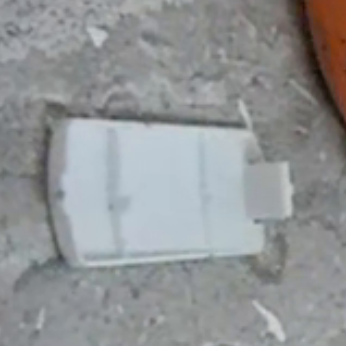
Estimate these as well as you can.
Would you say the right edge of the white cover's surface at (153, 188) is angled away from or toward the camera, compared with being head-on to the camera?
Away
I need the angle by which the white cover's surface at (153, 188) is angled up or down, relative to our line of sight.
Up by 4 degrees
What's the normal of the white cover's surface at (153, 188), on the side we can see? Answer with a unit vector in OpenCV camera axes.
(0.81, -0.05, -0.59)
